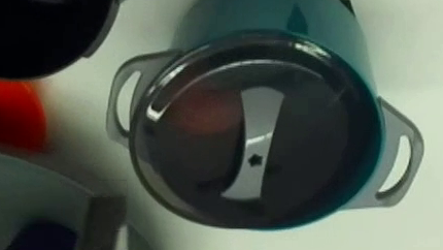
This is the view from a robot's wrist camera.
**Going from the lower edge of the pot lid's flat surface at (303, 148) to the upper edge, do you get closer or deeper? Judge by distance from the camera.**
closer

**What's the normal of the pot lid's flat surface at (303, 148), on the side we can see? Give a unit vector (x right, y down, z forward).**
[0.04, 0.58, -0.82]

